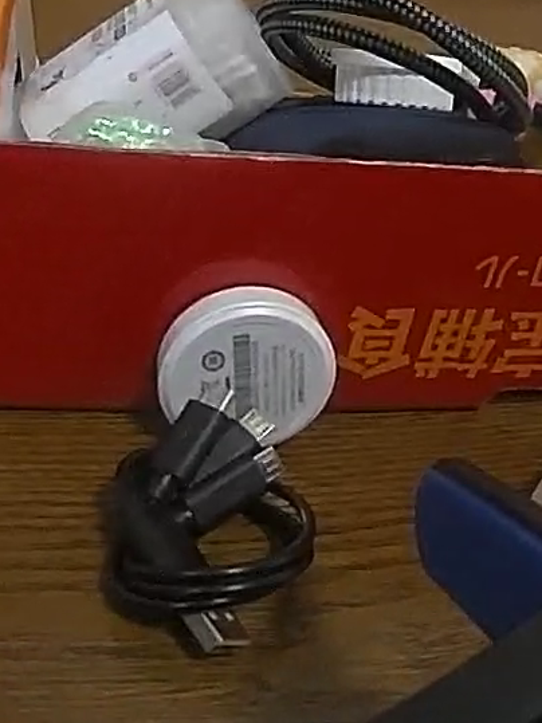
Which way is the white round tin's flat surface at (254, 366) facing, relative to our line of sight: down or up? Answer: down
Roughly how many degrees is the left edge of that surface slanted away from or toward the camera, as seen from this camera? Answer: 14° toward the camera
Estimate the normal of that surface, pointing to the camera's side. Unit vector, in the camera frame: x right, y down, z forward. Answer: x=0.22, y=0.50, z=-0.84
